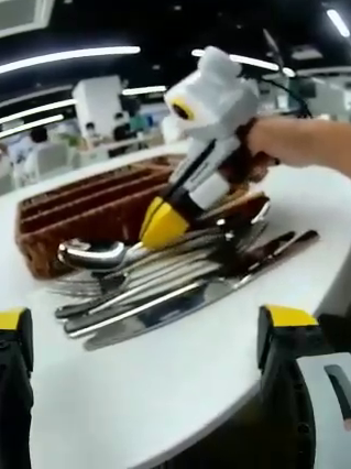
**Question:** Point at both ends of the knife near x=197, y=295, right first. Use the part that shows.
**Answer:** x=316, y=232 and x=69, y=337

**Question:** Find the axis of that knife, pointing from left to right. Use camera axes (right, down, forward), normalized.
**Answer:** [0.91, -0.31, 0.28]

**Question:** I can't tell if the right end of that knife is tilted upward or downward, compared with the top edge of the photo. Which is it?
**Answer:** Up

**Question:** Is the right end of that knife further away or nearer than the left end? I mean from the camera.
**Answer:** Further away

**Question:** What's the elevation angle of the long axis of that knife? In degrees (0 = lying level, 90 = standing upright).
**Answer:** 1°

